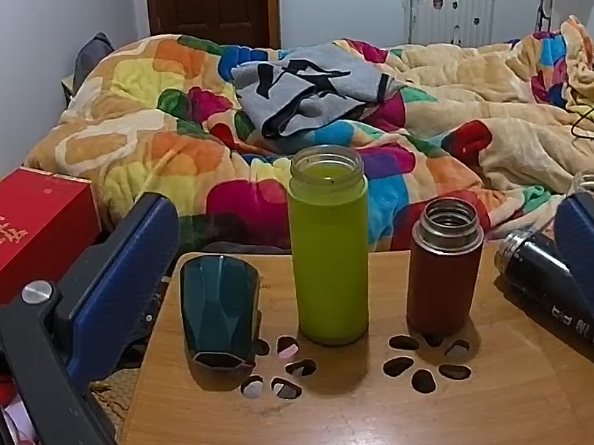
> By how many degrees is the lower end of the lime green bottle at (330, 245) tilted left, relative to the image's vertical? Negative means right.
-4
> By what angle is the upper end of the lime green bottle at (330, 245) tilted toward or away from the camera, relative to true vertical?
3 degrees away from the camera
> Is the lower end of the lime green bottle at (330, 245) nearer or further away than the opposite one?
Further away
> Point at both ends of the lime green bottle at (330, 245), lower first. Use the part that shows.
(339, 345) and (324, 145)
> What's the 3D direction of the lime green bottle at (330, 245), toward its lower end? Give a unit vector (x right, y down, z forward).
[0.08, 0.84, 0.54]
